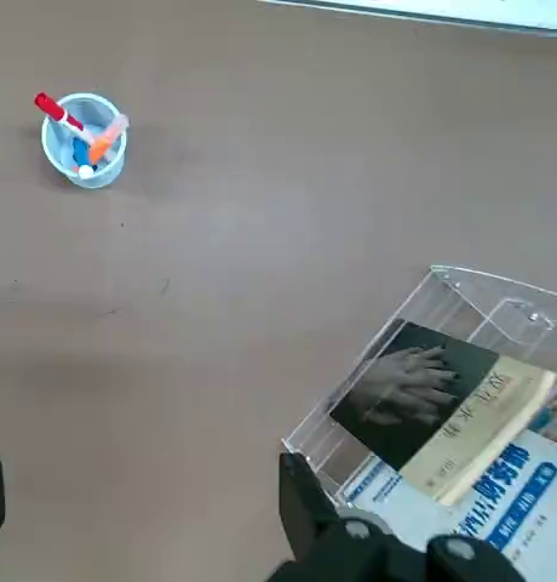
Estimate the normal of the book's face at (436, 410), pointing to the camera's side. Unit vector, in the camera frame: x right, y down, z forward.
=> [-0.66, -0.63, -0.41]
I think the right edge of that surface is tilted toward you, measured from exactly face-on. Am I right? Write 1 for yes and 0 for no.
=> 1
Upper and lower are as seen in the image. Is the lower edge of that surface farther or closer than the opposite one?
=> closer
